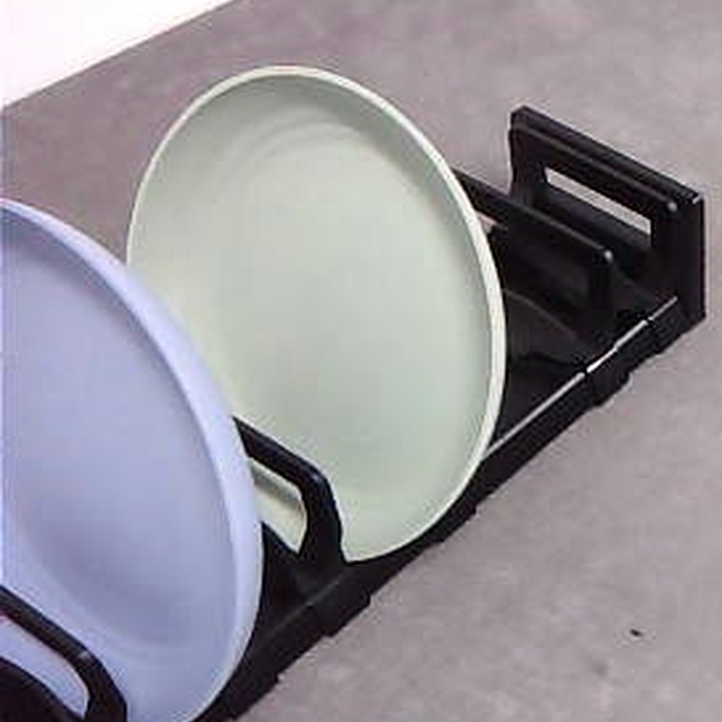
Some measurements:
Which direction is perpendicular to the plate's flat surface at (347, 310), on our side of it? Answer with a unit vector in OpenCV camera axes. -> (-0.67, 0.06, -0.74)
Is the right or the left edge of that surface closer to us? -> the right edge
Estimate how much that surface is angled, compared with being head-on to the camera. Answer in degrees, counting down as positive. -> 2
